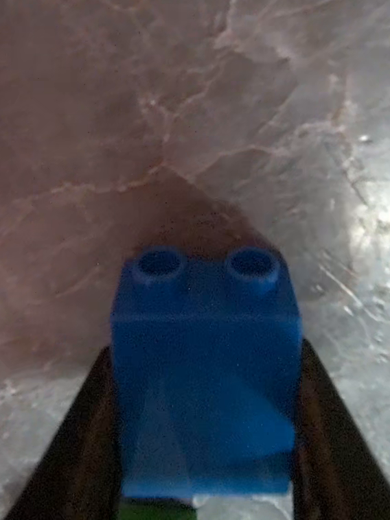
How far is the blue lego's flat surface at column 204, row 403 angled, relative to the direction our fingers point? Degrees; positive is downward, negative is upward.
-15
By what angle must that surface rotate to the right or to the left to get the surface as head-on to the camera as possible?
Turn it to the right by 2°
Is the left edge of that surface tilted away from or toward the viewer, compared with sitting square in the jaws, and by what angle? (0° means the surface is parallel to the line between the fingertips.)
Away from the viewer by 2°
